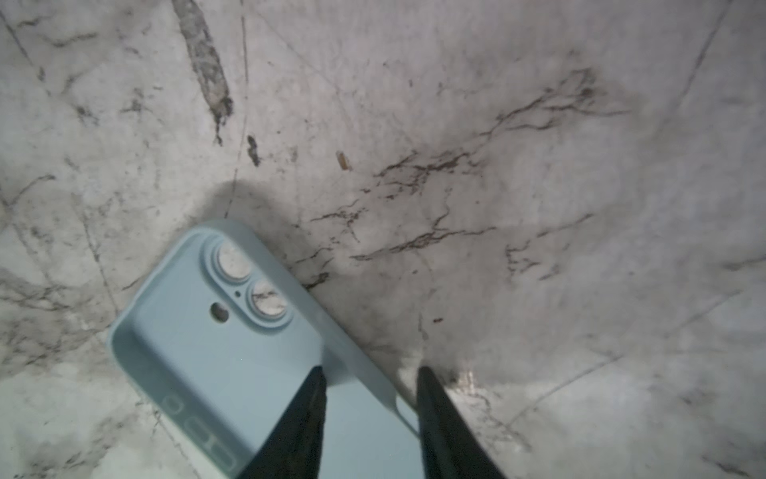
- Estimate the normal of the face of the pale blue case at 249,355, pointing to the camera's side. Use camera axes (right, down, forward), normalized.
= [-0.06, 0.23, -0.97]
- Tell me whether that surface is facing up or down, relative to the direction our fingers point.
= Up
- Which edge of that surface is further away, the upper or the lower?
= The lower edge
